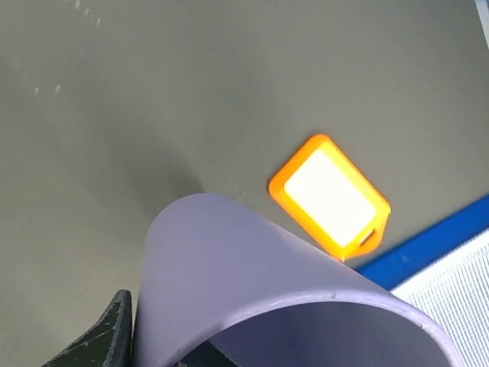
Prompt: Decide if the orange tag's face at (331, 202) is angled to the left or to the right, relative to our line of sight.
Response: Right.

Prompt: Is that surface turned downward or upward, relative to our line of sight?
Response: Down.

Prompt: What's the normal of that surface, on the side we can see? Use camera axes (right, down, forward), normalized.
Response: [0.29, 0.13, -0.95]

